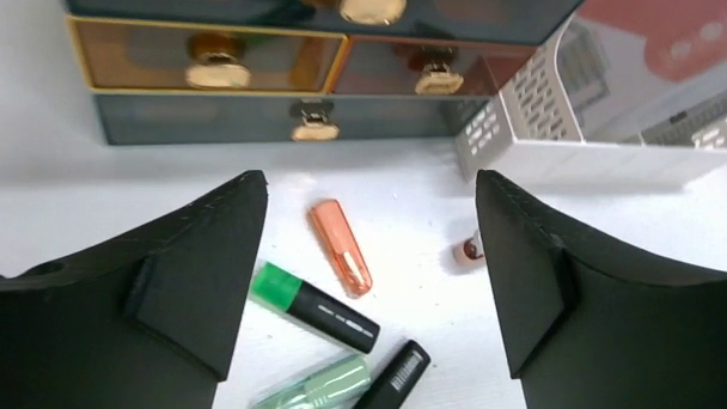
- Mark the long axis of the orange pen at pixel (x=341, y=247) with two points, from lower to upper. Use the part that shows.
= (x=363, y=294) and (x=320, y=201)
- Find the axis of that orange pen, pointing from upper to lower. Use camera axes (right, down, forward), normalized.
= [0.44, 0.88, -0.17]
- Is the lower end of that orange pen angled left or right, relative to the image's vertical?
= right
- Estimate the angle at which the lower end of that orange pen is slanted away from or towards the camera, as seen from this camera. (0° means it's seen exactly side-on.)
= towards by 6 degrees
